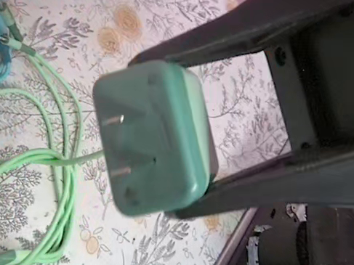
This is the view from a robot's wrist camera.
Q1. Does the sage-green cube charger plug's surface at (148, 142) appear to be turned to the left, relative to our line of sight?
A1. yes

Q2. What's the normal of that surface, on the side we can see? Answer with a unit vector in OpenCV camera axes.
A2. (-0.28, 0.06, -0.96)

